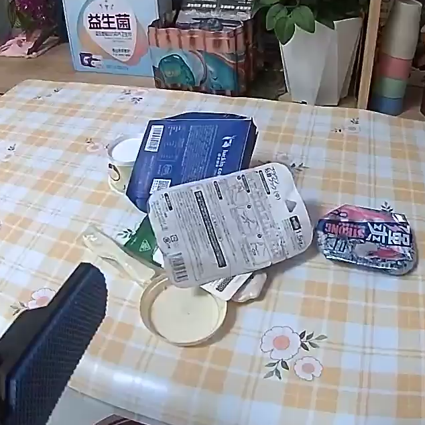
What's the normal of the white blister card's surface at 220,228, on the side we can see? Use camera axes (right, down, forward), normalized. x=0.29, y=-0.23, z=-0.93
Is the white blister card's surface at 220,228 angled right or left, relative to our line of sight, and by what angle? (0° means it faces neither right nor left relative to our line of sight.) 18 degrees right
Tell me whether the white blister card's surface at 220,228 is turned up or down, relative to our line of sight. up
